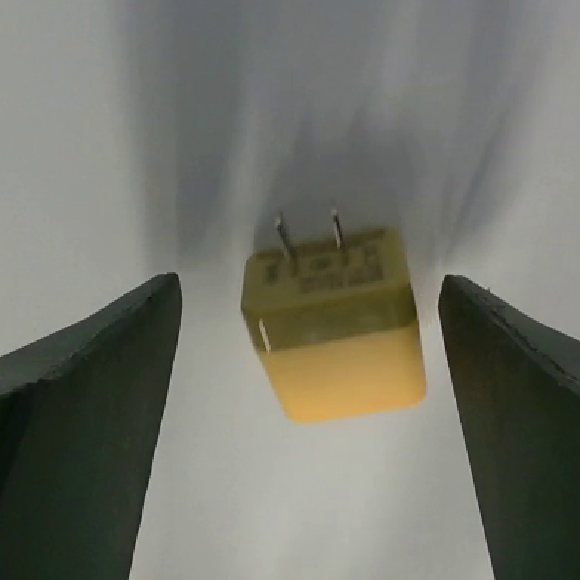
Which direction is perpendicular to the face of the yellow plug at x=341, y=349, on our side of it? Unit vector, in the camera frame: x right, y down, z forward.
[-0.05, 0.52, -0.85]
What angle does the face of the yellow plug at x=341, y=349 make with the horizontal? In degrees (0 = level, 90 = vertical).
10°
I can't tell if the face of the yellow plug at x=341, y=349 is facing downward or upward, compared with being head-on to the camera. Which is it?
down
